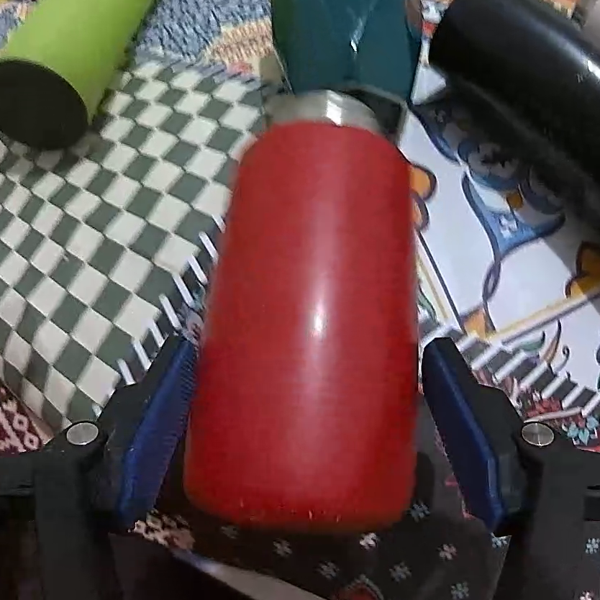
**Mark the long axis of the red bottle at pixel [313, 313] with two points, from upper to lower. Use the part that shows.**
[336, 93] and [288, 530]

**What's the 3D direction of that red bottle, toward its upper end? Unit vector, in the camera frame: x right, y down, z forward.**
x=0.12, y=-0.94, z=0.32

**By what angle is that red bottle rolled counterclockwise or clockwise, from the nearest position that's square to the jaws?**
8° CW

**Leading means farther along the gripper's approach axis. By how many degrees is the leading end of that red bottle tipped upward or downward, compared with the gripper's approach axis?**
48° up

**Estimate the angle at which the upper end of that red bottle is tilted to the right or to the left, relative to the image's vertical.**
6° right

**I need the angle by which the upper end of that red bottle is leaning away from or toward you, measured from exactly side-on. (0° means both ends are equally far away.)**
23° away

